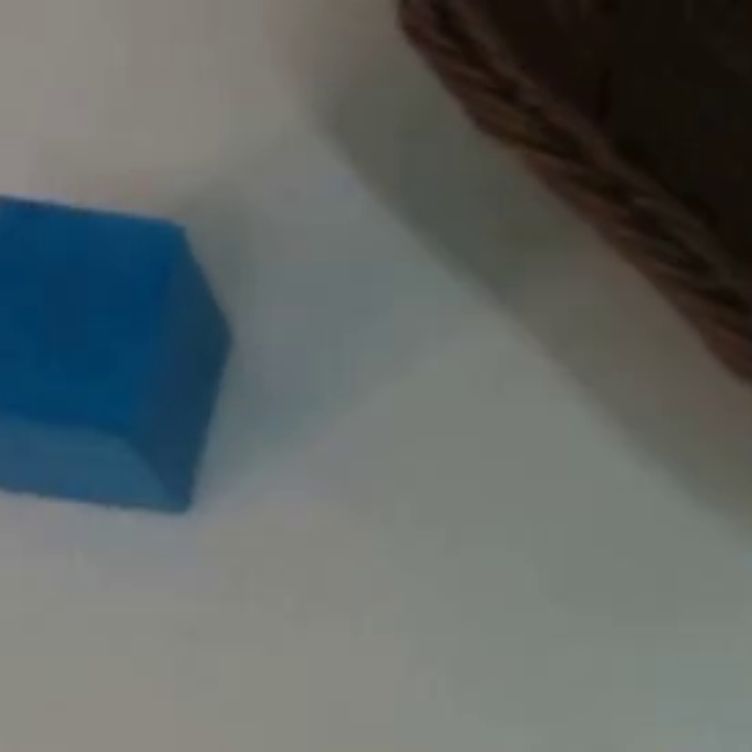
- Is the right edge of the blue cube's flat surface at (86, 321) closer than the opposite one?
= yes
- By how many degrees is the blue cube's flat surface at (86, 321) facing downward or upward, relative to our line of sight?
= 26 deg up
